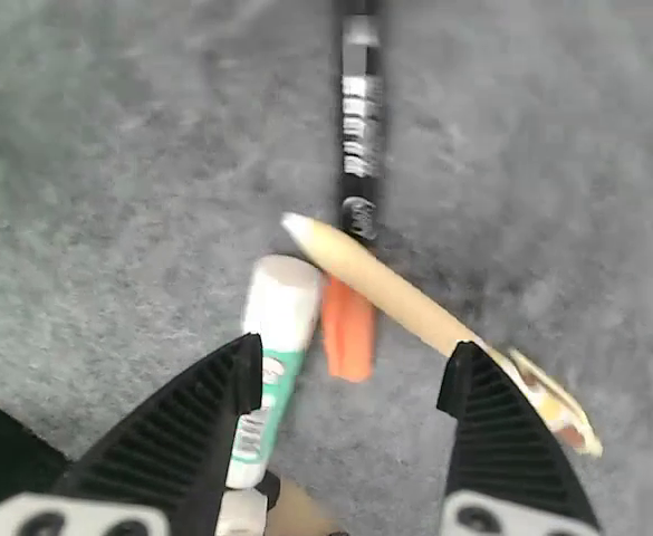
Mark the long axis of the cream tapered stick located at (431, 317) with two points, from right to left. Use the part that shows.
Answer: (613, 437) and (282, 218)
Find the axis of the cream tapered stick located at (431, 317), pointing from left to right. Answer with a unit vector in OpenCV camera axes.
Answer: (0.79, 0.51, 0.34)
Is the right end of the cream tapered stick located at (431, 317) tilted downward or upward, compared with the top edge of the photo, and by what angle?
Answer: Down by 34 degrees.
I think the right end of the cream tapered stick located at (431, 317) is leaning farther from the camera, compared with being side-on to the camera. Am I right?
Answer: Yes.
